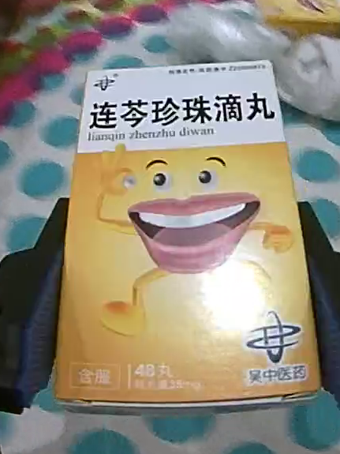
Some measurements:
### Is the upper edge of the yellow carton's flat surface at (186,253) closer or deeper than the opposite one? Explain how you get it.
Normal (right, down, forward): x=-0.10, y=-0.35, z=-0.93
Result: Deeper

